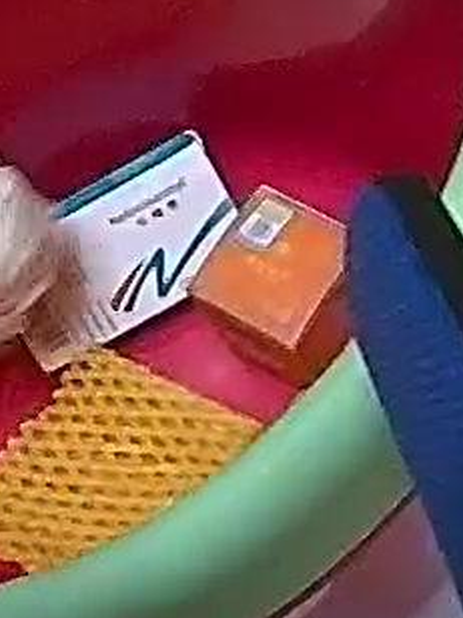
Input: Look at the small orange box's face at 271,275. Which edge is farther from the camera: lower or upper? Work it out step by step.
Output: Normal (right, down, forward): x=-0.35, y=-0.38, z=-0.86
Result: upper
